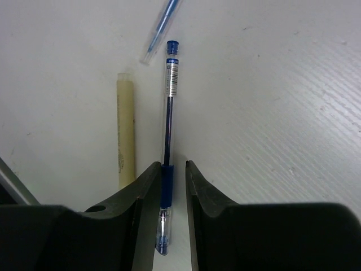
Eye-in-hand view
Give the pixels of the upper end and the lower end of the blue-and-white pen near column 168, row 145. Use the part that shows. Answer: column 172, row 40 and column 163, row 254
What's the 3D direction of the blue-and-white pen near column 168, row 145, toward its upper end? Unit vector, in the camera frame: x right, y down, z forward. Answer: (0.05, -1.00, -0.02)
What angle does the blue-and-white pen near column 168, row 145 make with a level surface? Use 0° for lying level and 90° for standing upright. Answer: 4 degrees.
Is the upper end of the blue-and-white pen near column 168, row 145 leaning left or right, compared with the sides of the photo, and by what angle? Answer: Right by 2 degrees.
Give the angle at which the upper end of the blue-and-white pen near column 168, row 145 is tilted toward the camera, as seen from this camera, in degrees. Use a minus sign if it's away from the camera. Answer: 5
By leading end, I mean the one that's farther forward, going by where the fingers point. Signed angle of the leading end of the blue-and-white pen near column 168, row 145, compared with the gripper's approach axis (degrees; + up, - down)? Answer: 42
